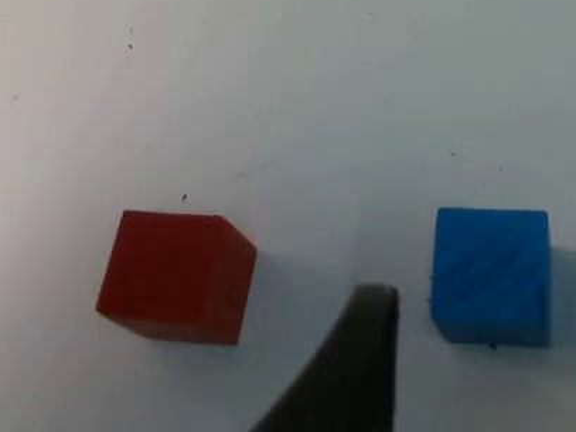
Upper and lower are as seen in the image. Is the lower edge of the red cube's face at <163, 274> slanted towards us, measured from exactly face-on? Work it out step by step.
Normal (right, down, forward): x=-0.27, y=-0.36, z=-0.89
Result: Yes
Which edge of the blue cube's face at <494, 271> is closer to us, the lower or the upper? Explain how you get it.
Normal (right, down, forward): x=-0.30, y=-0.35, z=-0.89
Result: Lower
